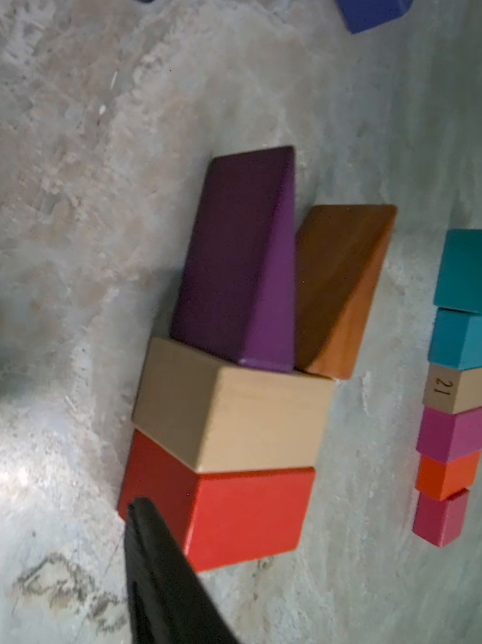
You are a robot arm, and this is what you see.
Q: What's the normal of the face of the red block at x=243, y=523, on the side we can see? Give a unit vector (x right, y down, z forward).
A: (0.75, 0.23, -0.62)
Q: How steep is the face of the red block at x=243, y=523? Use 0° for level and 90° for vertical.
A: 2 degrees.
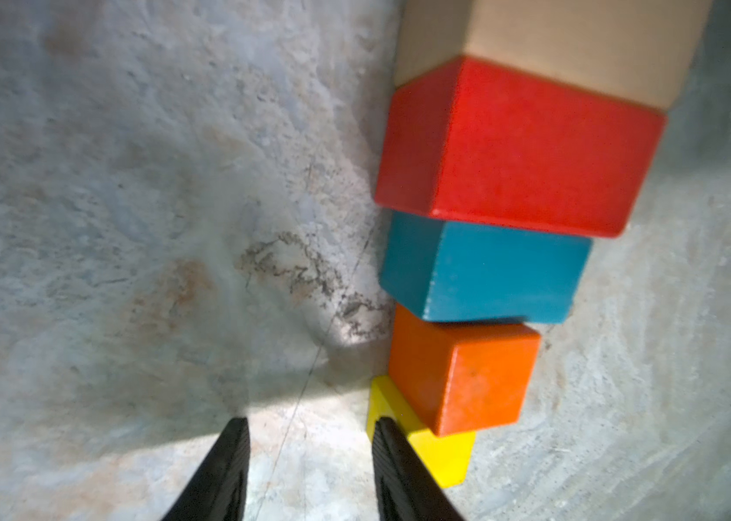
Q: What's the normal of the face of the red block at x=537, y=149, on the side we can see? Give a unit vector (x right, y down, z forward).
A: (0.38, 0.27, -0.88)
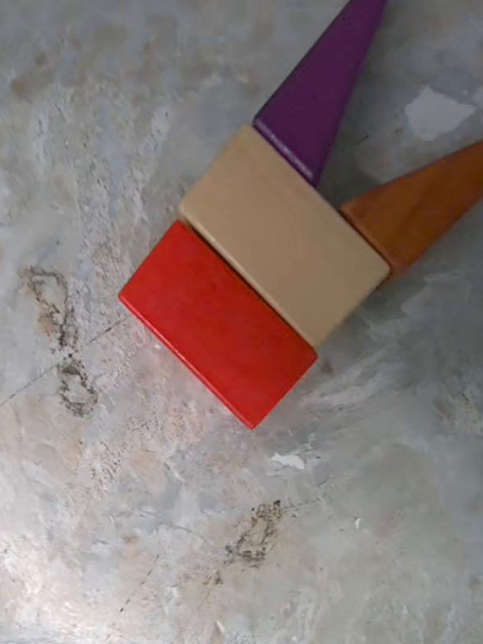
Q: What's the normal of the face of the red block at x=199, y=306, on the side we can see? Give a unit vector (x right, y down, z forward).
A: (0.03, -0.18, -0.98)
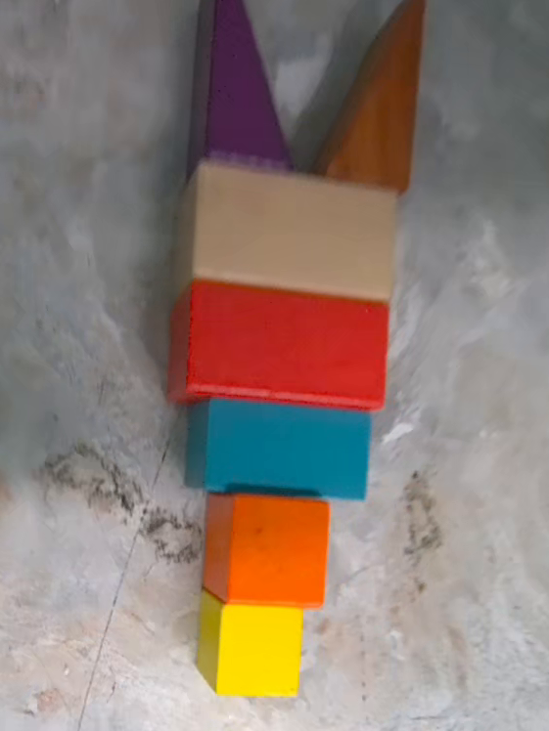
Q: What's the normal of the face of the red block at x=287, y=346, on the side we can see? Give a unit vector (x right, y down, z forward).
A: (0.33, -0.14, -0.93)
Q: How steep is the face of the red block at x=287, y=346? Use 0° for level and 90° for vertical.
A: 1 degree.
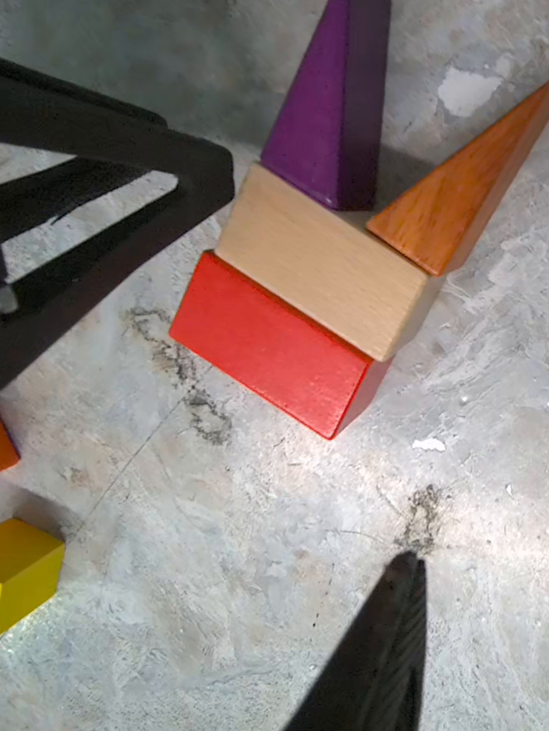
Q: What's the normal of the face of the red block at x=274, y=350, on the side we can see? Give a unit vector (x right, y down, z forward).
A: (-0.47, 0.24, -0.85)
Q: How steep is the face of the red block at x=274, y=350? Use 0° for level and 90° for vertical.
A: 2 degrees.
